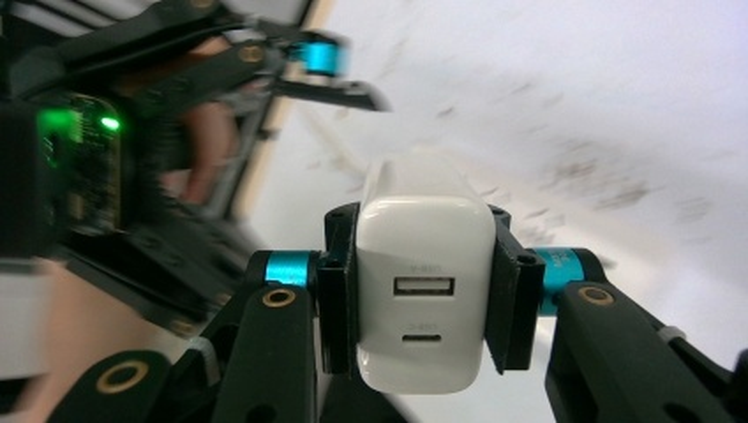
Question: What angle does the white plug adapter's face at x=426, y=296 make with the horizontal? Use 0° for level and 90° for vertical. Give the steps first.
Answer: Normal (right, down, forward): (-0.01, 0.30, -0.95)
Up: (-0.67, -0.21, -0.71)
Result: 52 deg.

